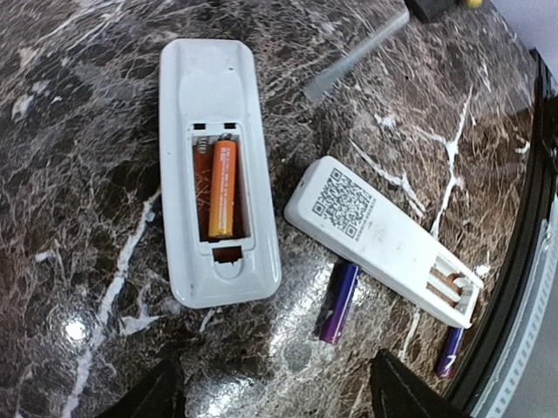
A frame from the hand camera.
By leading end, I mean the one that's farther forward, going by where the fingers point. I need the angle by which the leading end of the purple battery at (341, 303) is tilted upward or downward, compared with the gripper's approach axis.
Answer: Upward by 51 deg.
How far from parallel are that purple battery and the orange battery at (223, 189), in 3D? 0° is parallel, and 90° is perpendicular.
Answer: 18 deg.
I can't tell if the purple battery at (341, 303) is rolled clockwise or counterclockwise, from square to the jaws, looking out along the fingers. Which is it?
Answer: Clockwise.
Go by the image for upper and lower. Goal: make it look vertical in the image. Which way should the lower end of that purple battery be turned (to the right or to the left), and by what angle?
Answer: Turn it to the right by 17 deg.
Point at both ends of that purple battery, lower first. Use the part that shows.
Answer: (328, 342) and (352, 264)
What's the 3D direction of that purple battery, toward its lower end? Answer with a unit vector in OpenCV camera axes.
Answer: [-0.30, 0.92, -0.25]
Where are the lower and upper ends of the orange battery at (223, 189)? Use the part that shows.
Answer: (221, 238) and (226, 139)
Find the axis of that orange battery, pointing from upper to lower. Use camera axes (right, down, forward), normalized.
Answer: [-0.02, 0.99, -0.15]
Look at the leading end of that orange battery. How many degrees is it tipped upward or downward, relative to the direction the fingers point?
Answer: Upward by 58 deg.
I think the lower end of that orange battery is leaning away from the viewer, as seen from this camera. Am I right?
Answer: No.
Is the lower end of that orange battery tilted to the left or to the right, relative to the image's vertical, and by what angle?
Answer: To the left by 3 deg.
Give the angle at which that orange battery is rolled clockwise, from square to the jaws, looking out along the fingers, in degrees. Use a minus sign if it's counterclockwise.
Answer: 3
